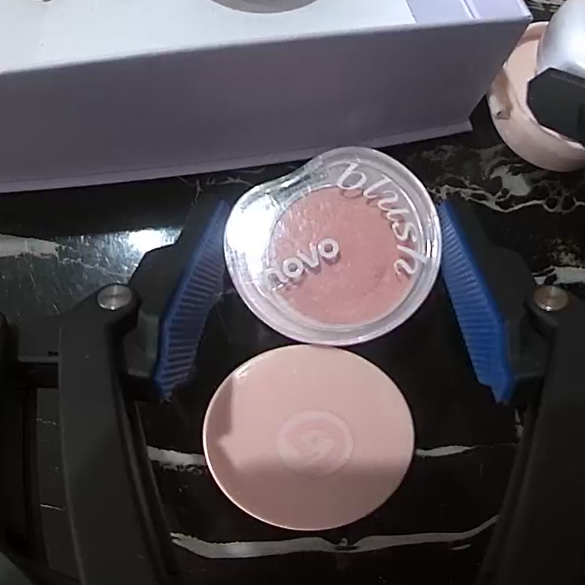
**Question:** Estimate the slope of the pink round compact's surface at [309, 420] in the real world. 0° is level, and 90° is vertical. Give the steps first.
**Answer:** Normal (right, down, forward): x=0.14, y=-0.15, z=-0.98
Up: x=0.07, y=-0.16, z=-0.98
Result: 4°

